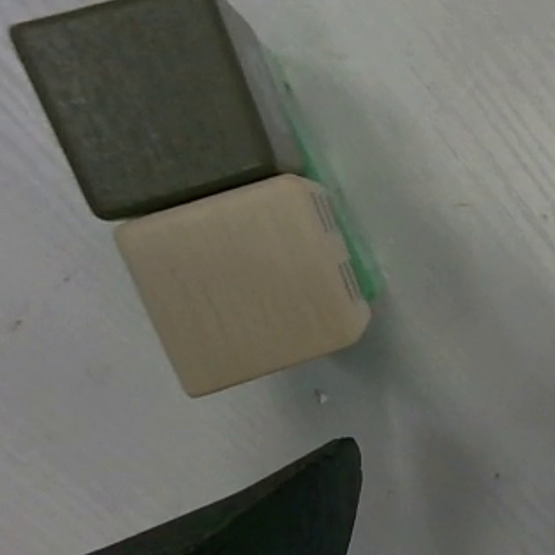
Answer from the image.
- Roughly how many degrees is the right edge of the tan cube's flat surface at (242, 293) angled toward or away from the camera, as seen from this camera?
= toward by 14 degrees
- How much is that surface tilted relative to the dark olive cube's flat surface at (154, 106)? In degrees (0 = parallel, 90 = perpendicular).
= 1 degree
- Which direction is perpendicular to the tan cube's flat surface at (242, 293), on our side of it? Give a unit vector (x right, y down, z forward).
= [-0.19, 0.08, -0.98]
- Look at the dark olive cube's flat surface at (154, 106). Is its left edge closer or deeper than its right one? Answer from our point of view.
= deeper
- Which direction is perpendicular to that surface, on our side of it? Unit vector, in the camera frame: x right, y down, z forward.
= [-0.21, 0.08, -0.97]
